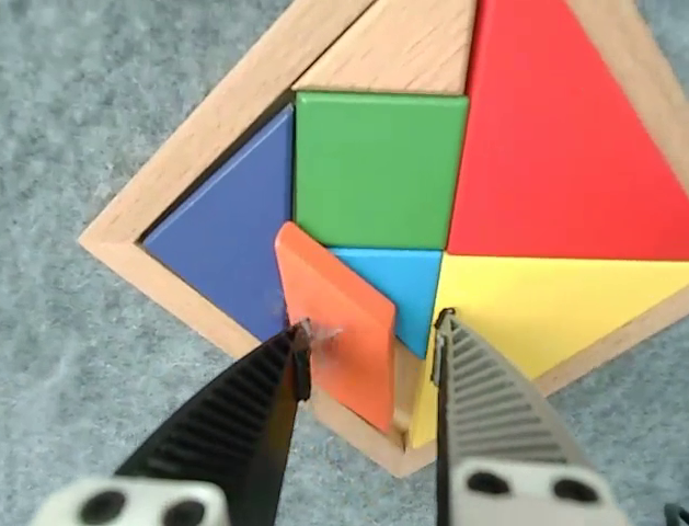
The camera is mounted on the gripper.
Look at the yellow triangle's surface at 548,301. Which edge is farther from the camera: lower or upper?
lower

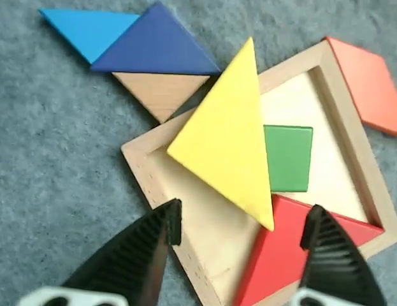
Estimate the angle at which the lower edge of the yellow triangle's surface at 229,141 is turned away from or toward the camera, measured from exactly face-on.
3° away

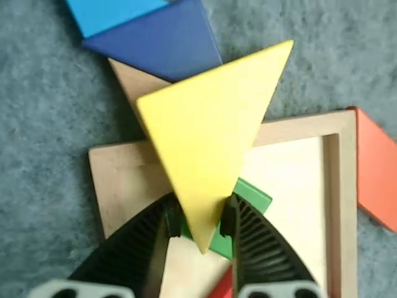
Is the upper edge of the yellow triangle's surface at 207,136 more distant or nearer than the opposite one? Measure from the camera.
nearer

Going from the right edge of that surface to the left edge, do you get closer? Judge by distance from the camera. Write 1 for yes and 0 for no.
1

